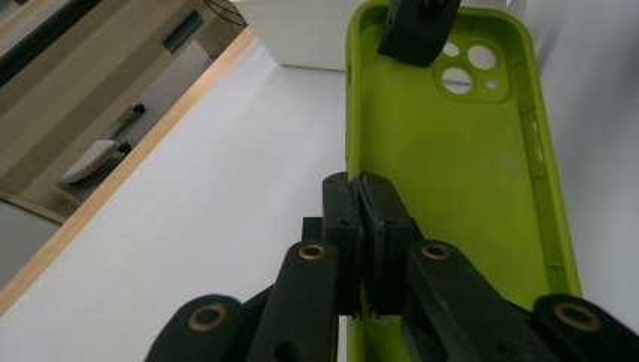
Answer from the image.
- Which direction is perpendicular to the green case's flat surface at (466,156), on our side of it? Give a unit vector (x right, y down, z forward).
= [0.05, -0.28, -0.96]
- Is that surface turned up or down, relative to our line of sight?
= Up.
